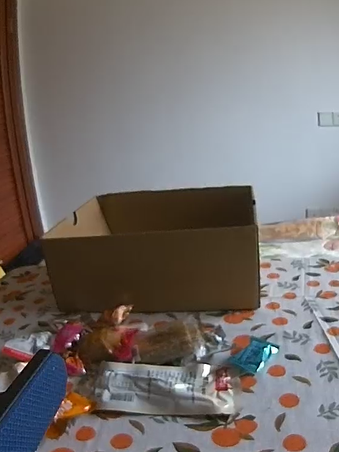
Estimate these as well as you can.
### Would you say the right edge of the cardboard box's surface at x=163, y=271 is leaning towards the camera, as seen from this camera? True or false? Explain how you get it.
Normal (right, down, forward): [-0.16, 0.36, -0.92]
Result: true

